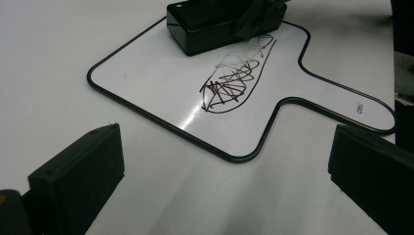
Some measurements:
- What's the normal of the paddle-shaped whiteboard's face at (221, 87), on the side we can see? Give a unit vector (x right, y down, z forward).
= [0.06, -0.60, -0.80]
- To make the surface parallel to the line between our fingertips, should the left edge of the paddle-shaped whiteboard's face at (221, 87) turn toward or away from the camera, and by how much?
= Turn it away from the camera by 3°
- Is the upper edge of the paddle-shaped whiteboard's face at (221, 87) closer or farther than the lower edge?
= Farther
